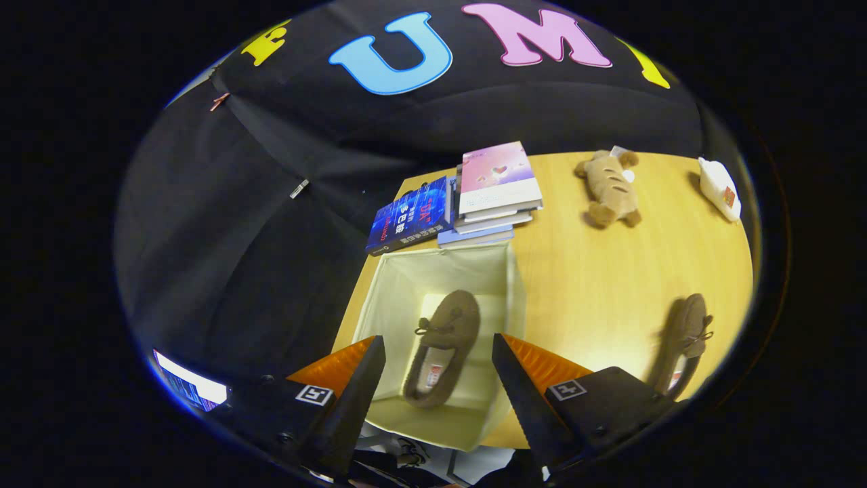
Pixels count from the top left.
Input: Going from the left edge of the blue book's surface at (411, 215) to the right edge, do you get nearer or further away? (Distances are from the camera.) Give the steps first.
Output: Normal (right, down, forward): x=-0.60, y=-0.49, z=-0.63
Result: Nearer
